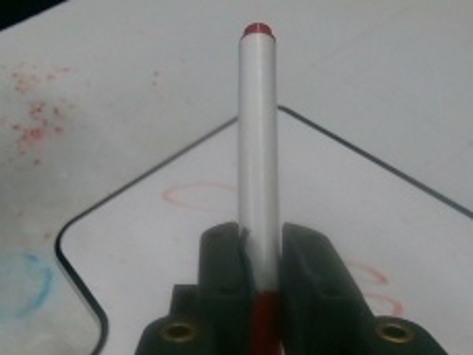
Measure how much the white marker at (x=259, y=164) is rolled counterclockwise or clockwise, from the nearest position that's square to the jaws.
0 degrees
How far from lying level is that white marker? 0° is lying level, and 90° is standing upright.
22 degrees
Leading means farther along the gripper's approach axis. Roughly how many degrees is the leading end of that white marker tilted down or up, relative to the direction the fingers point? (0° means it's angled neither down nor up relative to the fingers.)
Up by 57 degrees
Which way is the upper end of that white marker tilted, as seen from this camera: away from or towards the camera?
Away
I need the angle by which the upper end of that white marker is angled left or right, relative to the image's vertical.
Left by 2 degrees
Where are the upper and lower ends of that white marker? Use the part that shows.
(x=255, y=23) and (x=262, y=291)
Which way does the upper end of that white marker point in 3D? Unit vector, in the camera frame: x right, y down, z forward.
x=-0.01, y=-0.91, z=0.41
